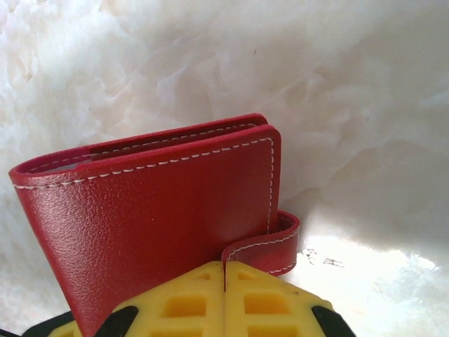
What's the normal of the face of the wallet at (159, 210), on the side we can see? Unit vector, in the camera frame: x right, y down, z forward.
x=0.35, y=0.37, z=-0.86

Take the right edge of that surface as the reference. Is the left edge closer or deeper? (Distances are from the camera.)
closer

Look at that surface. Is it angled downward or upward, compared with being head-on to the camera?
down

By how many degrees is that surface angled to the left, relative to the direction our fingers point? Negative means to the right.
-20

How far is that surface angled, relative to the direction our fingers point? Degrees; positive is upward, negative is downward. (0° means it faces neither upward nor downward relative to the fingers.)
2

